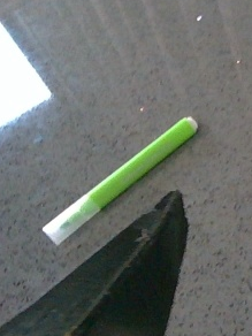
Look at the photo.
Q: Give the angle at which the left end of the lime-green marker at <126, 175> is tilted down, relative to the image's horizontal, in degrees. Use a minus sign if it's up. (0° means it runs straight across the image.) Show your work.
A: Ends: left <49, 237>; right <194, 121>
Result: 39
